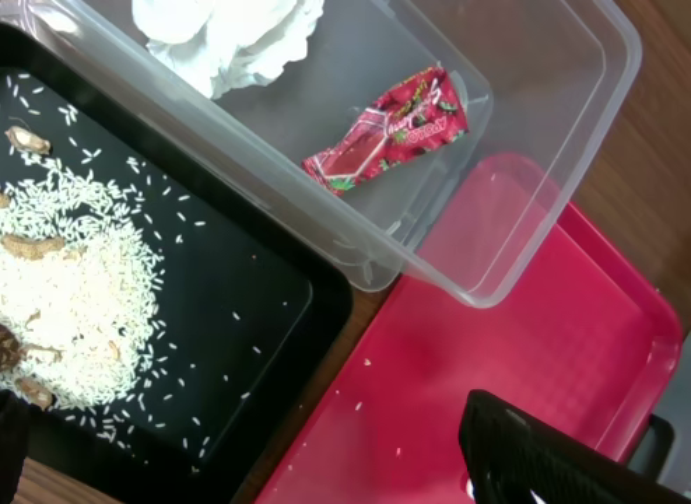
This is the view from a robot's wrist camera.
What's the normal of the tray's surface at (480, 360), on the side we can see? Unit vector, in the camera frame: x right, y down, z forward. (0.47, 0.08, -0.88)
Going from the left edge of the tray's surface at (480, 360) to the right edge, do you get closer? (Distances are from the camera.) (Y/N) N
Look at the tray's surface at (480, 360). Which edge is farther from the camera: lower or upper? Lower
